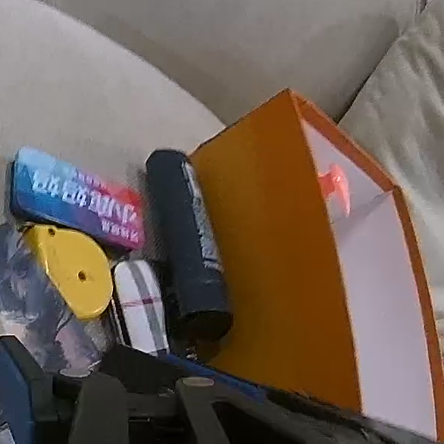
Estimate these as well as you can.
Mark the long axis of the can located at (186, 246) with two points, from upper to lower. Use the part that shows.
(156, 150) and (211, 343)
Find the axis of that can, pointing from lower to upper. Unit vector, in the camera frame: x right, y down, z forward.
x=-0.29, y=-0.80, z=0.53
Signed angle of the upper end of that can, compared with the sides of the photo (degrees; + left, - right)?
16
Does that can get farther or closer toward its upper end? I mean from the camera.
farther
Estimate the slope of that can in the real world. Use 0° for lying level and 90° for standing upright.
8°
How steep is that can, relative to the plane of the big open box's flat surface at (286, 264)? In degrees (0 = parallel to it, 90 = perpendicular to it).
3°
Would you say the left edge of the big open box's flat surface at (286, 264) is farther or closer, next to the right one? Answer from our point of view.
farther
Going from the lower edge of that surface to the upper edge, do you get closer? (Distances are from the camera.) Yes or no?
no
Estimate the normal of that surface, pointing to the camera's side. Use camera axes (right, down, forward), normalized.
x=-0.59, y=-0.24, z=-0.77
